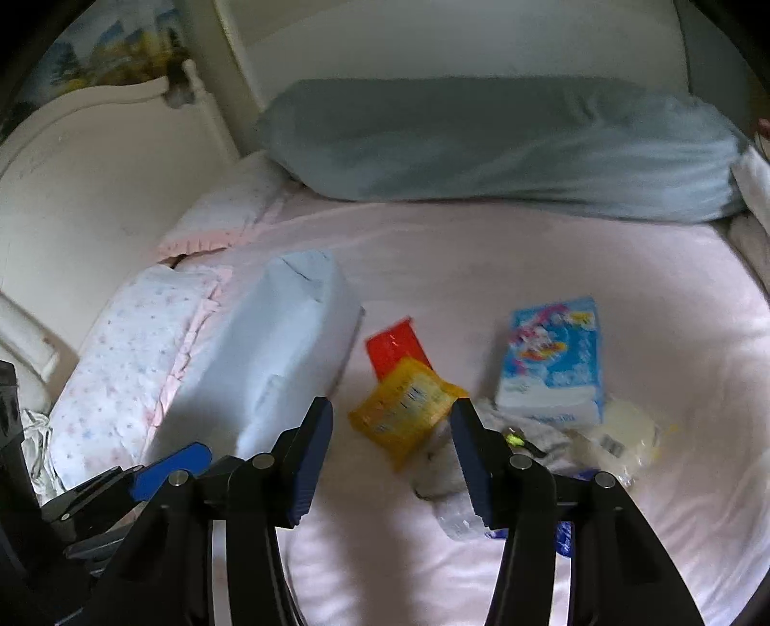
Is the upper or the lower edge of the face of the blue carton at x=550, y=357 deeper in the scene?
Upper

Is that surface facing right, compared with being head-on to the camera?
Nope

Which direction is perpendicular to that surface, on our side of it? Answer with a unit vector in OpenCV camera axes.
[-0.60, -0.66, -0.45]

